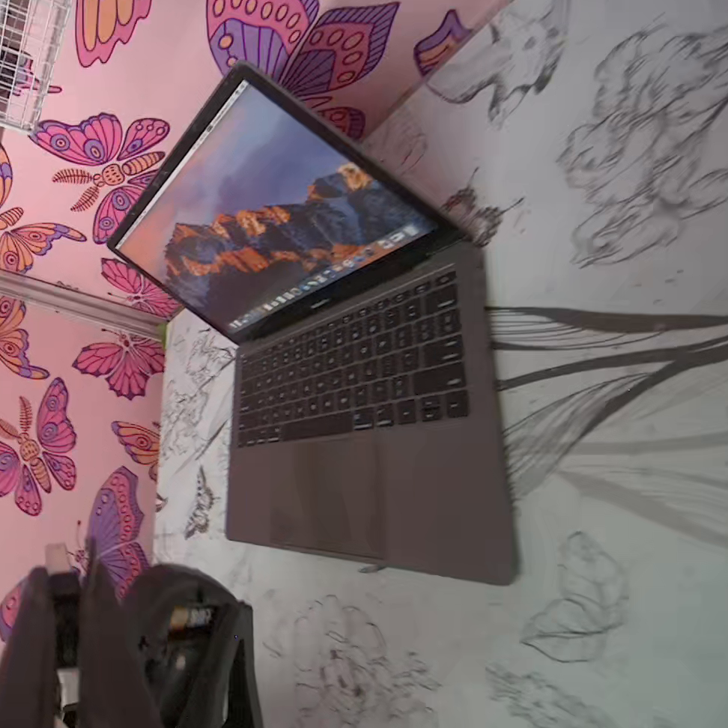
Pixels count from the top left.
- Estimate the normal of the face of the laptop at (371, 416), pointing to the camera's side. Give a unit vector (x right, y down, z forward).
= x=-0.73, y=-0.21, z=-0.65
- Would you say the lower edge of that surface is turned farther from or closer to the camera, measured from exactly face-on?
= closer to the camera
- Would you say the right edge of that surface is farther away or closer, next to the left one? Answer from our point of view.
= closer
